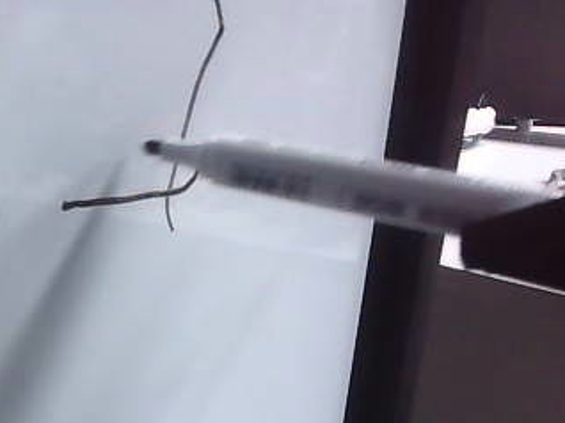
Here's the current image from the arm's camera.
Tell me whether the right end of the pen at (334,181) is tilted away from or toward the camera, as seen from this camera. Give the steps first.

Ends: right (550,224); left (144,144)
Axis, left to right (right, down, forward): (0.86, 0.24, -0.45)
Result: Toward the camera

